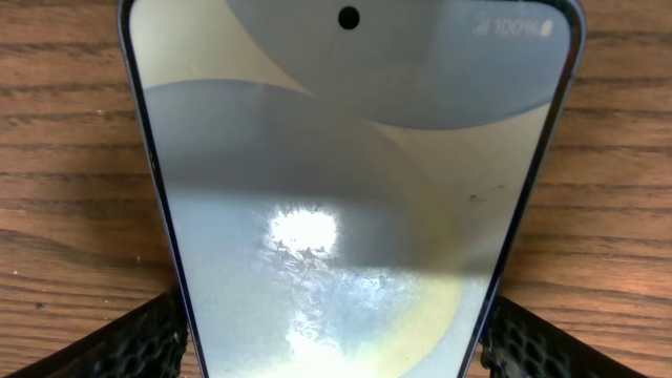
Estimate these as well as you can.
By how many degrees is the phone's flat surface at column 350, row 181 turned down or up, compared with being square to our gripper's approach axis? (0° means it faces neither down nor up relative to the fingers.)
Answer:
2° down
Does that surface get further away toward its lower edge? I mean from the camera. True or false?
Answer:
true
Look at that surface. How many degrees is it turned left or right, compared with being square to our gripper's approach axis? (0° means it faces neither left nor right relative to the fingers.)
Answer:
1° left
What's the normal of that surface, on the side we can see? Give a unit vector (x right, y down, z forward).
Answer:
(-0.03, 0.48, -0.88)
